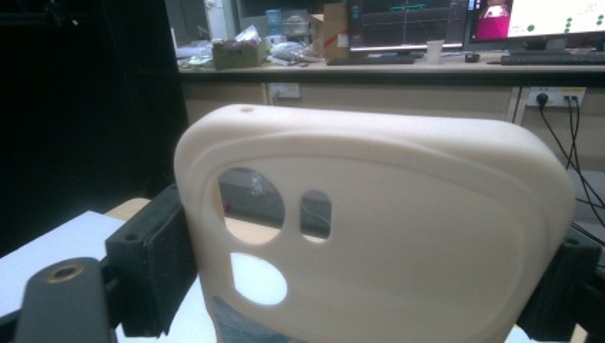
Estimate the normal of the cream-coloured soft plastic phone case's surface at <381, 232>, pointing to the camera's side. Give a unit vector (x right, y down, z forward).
(-0.24, 0.35, -0.90)
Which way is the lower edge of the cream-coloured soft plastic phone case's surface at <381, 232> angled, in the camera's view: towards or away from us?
away
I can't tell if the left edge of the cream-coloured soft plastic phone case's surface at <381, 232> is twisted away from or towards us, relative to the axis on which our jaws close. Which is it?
away
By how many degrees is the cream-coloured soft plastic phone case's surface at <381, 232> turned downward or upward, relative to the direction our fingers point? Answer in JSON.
{"direction": "down", "degrees": 3}
